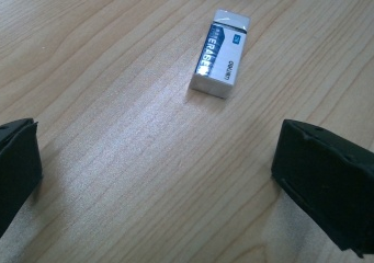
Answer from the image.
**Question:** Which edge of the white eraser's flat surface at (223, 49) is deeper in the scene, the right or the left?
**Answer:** right

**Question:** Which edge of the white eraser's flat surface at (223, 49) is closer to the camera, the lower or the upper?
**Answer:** lower

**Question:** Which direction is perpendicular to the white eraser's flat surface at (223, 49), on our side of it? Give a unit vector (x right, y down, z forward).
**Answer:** [0.20, -0.39, -0.90]

